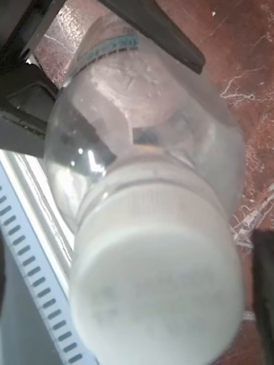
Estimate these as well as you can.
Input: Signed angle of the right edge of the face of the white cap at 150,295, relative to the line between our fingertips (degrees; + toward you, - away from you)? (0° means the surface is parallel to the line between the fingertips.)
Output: 2
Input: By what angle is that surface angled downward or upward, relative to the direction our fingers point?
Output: 18 degrees up
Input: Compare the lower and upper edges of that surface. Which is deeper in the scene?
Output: lower
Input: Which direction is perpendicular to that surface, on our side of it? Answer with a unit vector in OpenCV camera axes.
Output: (-0.01, 0.49, -0.87)
